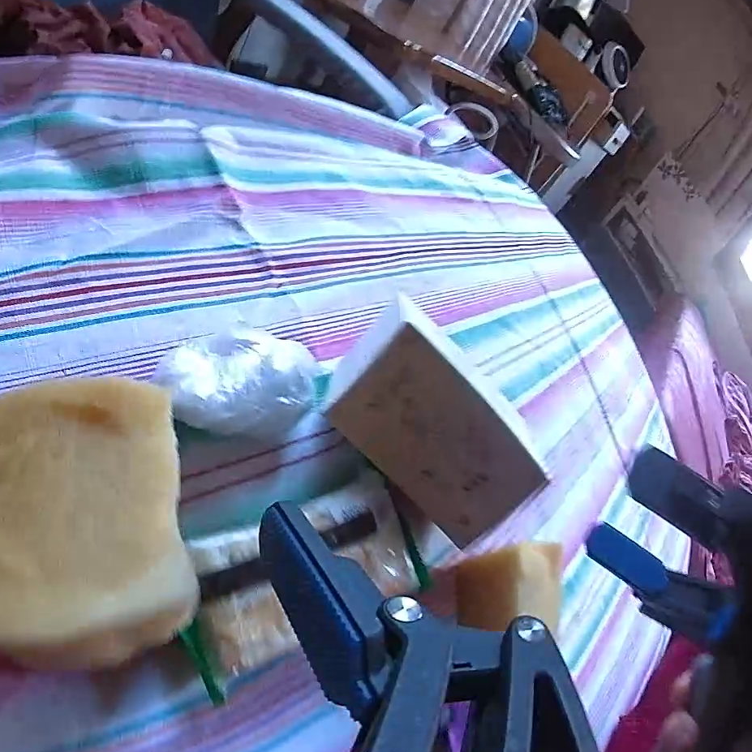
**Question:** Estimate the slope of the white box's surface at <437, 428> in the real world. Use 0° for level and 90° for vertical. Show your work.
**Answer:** Normal (right, down, forward): x=0.02, y=0.36, z=-0.93
Up: x=0.62, y=-0.45, z=-0.64
Result: 64 degrees

